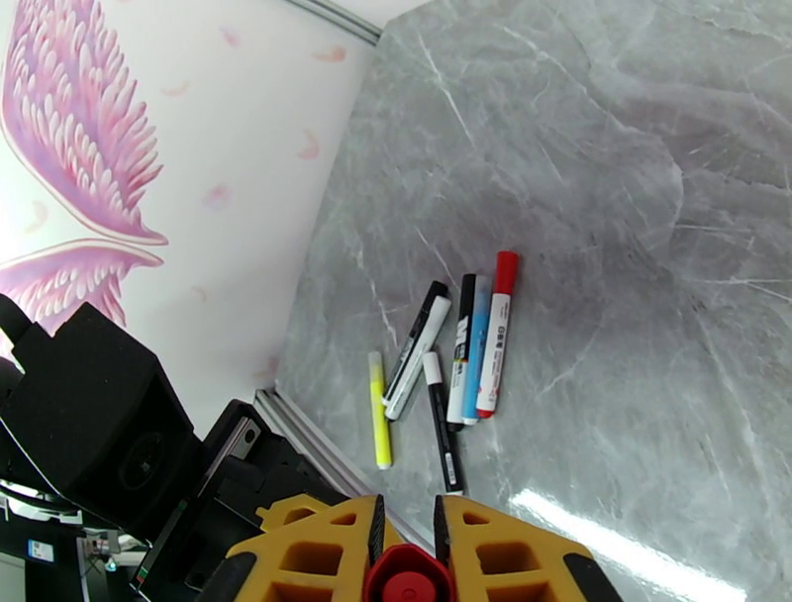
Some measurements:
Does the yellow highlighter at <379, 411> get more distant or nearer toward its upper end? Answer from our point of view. more distant
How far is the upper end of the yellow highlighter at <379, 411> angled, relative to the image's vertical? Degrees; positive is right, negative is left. -5
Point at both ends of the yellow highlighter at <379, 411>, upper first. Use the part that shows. <374, 351> and <384, 469>
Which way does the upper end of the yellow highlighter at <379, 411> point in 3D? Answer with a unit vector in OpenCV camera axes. (-0.09, -0.91, 0.41)
